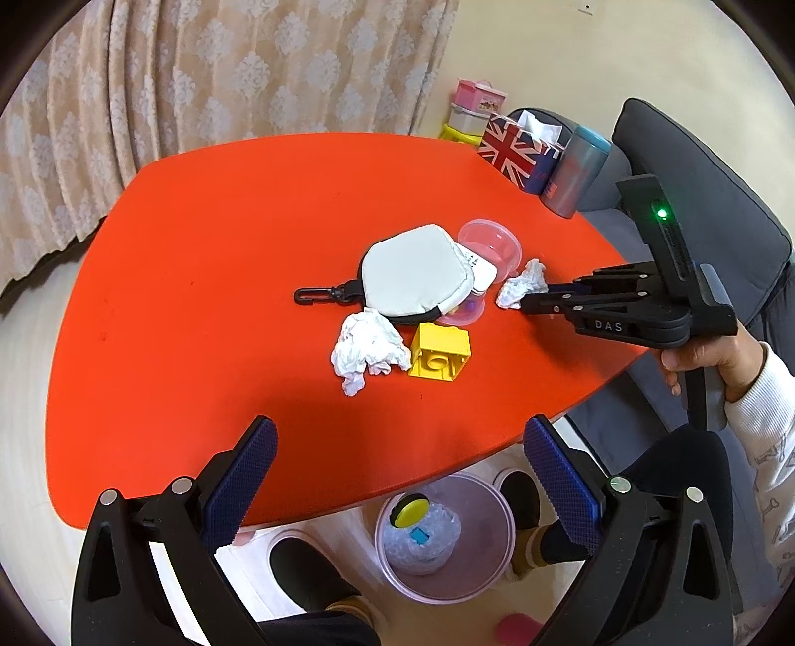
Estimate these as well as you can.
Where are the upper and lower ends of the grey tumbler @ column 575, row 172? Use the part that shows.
column 596, row 132 and column 553, row 211
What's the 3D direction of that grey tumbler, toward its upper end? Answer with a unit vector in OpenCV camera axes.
(0.21, -0.61, -0.77)
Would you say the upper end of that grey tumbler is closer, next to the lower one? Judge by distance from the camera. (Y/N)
Y
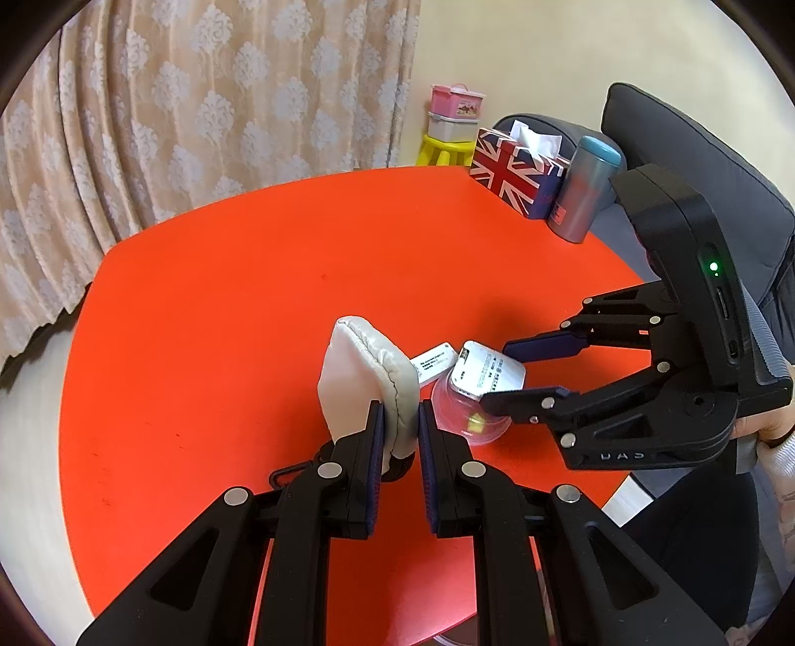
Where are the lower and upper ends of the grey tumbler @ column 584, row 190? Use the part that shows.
column 564, row 238 and column 601, row 141
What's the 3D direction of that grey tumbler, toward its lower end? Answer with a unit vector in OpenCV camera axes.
(-0.07, 0.67, 0.74)
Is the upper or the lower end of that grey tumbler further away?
The lower end.
